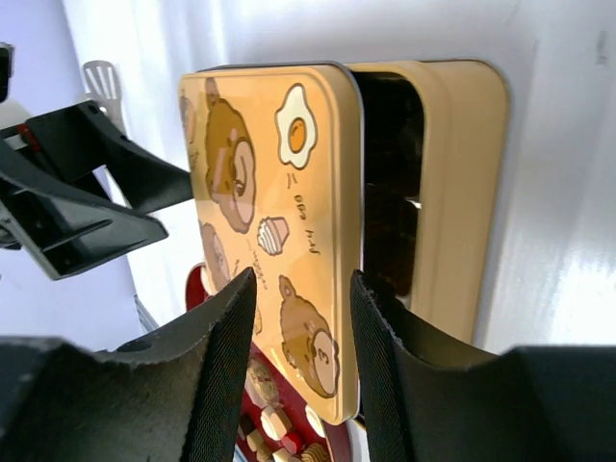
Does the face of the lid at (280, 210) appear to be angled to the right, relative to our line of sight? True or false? False.
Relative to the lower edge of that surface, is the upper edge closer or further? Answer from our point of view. Closer.
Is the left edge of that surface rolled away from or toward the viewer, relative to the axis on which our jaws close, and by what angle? 53 deg away.
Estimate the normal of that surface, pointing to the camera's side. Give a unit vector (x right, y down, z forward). x=-0.81, y=0.27, z=-0.53
